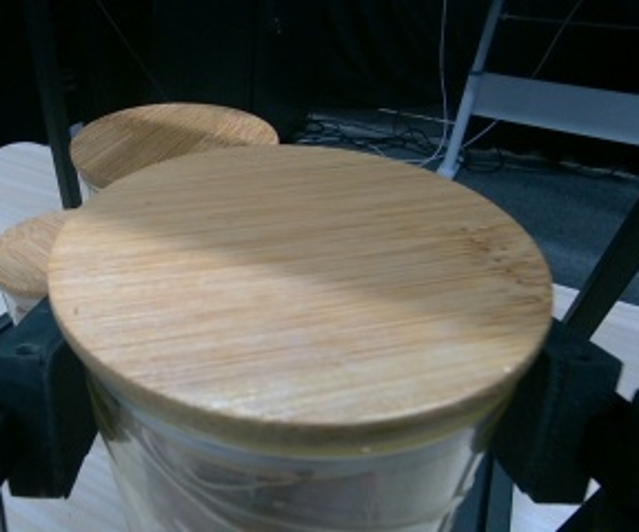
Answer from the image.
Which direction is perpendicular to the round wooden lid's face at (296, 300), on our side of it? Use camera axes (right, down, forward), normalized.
(0.10, -0.79, -0.60)
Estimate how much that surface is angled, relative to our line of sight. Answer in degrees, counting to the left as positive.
-7
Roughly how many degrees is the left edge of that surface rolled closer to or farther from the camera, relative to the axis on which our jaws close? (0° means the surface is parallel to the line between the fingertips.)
1 degree farther from the camera.
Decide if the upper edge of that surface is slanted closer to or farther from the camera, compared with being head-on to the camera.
Farther from the camera.
